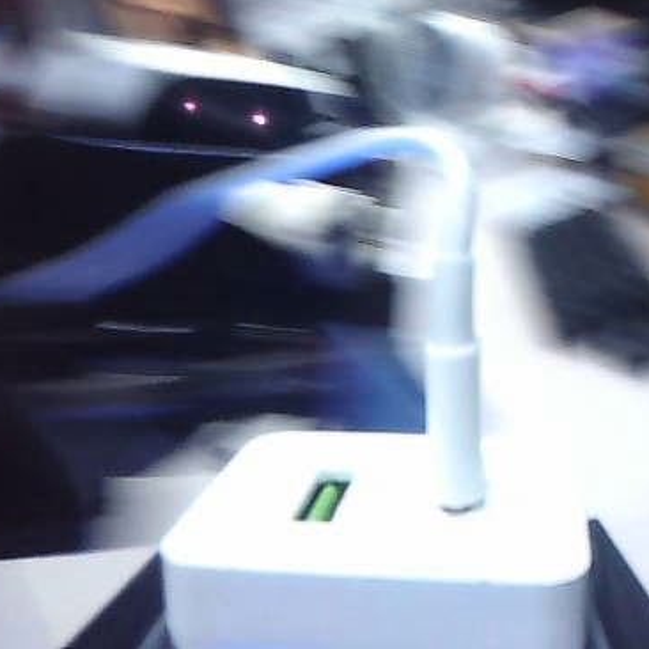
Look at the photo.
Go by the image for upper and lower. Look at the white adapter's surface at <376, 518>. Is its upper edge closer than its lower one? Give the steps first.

Normal (right, down, forward): x=-0.07, y=-0.92, z=-0.39
Result: nope

